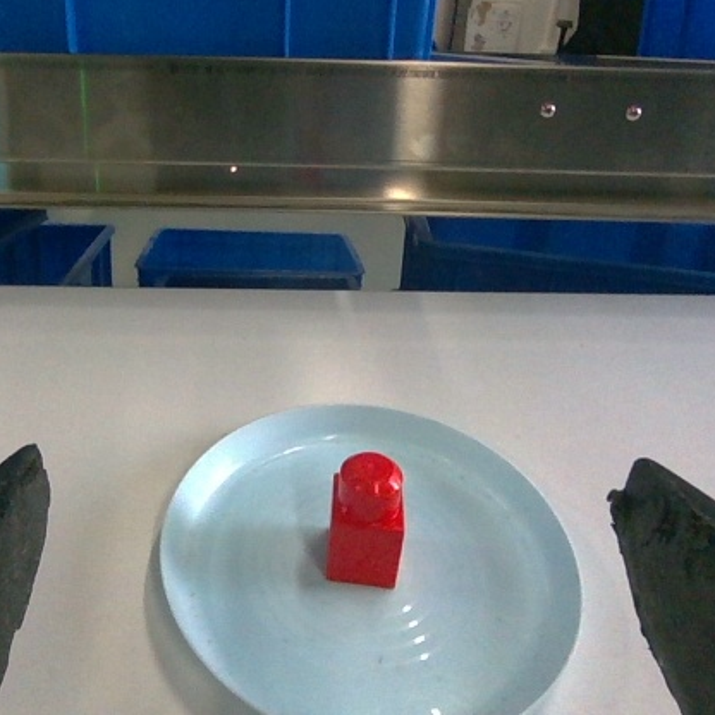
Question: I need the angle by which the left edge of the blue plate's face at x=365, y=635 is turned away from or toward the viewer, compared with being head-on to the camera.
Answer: Toward the viewer by 7°

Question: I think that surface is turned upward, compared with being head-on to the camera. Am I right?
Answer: Yes

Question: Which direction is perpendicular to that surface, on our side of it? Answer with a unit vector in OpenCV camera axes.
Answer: [0.08, -0.82, -0.56]

